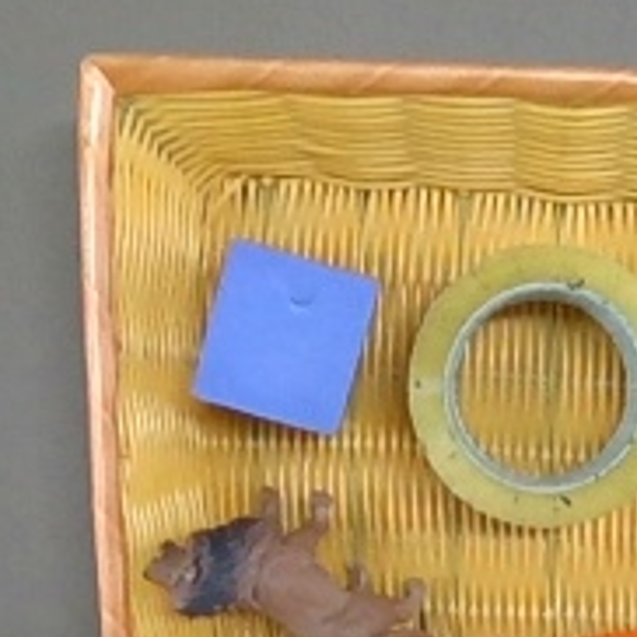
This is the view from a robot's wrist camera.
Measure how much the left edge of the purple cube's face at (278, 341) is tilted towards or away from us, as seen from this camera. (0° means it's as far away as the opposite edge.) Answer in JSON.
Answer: {"direction": "away", "degrees": 3}
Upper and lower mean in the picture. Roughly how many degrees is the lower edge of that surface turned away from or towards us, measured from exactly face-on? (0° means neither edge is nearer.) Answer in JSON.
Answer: {"direction": "away", "degrees": 1}
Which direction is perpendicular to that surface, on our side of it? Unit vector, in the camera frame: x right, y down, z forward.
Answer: x=-0.02, y=0.00, z=-1.00
